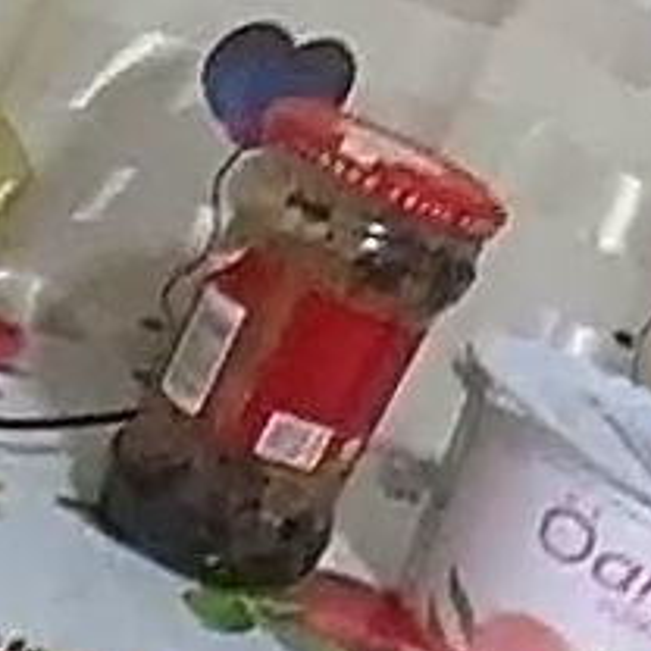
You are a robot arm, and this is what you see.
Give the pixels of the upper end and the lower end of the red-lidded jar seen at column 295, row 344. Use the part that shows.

column 397, row 115 and column 193, row 578

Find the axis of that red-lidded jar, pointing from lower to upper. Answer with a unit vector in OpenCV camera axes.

[0.39, -0.89, -0.25]

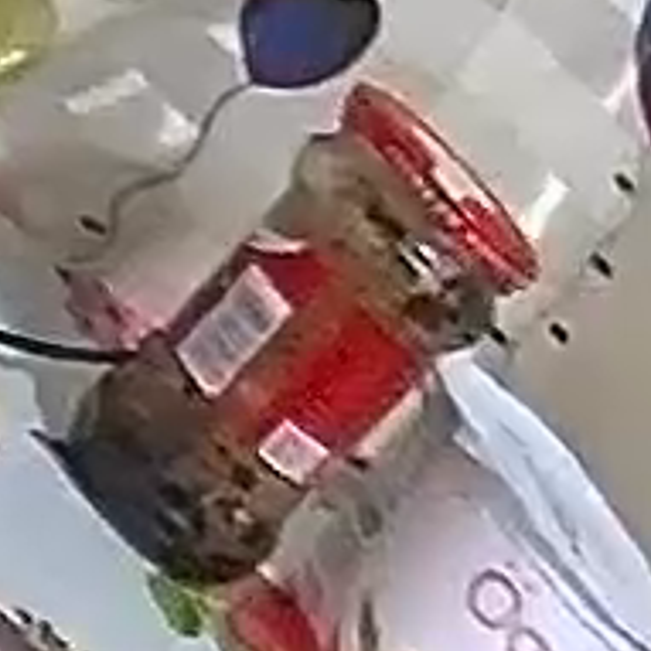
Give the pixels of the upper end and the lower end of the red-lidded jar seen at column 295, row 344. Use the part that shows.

column 466, row 161 and column 117, row 525

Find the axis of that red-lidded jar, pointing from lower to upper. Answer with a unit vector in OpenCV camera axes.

[0.70, -0.68, -0.20]

